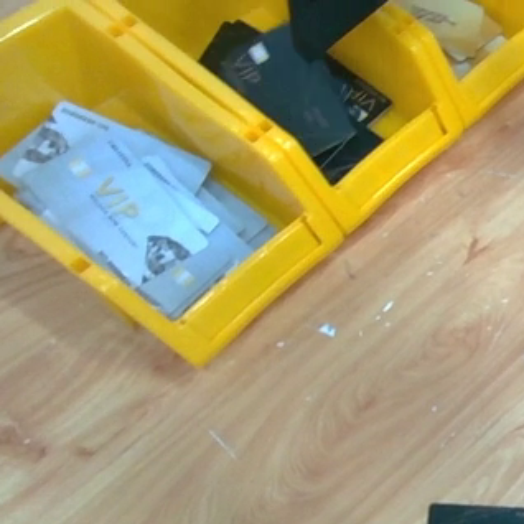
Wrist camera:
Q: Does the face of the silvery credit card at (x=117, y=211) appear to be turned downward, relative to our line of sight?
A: No.
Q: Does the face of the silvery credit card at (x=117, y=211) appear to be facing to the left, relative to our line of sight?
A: Yes.
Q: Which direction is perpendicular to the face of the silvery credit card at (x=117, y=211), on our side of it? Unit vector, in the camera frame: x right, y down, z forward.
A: [-0.23, -0.31, -0.92]
